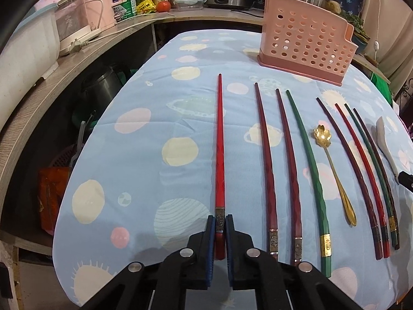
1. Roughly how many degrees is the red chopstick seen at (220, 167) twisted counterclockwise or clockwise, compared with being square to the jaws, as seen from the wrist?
0 deg
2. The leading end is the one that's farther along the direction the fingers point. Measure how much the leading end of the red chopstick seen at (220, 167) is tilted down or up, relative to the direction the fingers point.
46 deg up
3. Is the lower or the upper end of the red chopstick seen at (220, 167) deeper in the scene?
upper
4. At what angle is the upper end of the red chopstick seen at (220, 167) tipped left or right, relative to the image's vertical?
0 deg
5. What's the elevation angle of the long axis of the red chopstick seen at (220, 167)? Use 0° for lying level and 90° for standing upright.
1 deg
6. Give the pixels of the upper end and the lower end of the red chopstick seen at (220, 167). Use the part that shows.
(220, 74) and (220, 260)
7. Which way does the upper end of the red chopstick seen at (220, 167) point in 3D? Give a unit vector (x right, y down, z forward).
[0.04, -0.81, 0.58]
